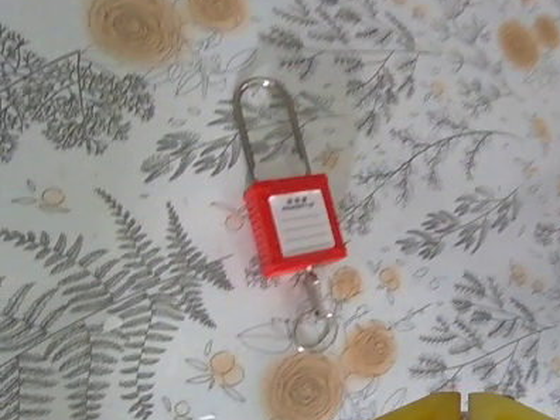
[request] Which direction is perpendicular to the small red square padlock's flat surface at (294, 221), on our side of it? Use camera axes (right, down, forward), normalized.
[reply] [0.30, -0.24, -0.93]
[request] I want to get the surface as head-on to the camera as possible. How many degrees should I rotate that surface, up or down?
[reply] Turn it 13 deg down
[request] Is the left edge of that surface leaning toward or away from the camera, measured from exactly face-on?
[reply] Toward
